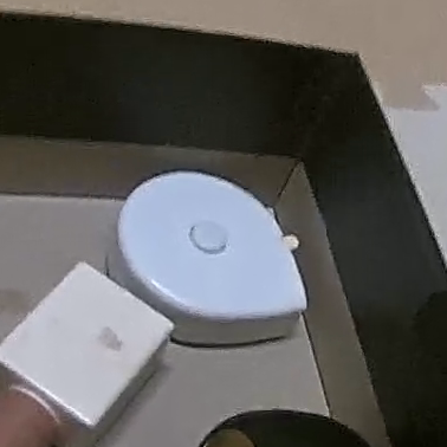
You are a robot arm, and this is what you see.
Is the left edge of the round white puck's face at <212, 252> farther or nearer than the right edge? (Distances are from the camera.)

nearer

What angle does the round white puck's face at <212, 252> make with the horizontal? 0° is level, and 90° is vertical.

2°

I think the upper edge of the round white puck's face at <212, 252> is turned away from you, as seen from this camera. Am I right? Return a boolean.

true

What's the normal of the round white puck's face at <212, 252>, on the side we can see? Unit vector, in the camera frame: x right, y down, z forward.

[0.31, -0.61, -0.73]

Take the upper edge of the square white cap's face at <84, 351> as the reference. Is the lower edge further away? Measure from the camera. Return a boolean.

false

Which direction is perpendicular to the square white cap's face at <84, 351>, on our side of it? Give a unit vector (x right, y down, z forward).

[0.31, -0.63, -0.72]

